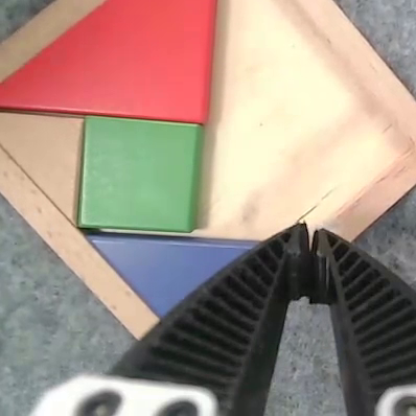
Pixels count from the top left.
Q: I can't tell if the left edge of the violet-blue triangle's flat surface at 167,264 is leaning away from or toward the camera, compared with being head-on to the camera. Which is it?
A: Away from the camera
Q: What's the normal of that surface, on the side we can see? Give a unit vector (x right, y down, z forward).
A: (-0.14, 0.07, -0.99)
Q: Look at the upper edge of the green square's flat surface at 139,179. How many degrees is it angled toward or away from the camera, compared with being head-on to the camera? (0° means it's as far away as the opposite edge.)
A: Toward the camera by 1°
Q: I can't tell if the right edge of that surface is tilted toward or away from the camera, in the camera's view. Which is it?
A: Toward the camera
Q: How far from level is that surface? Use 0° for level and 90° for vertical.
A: 1°
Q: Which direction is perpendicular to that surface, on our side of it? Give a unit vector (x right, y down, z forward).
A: (-0.15, 0.08, -0.99)
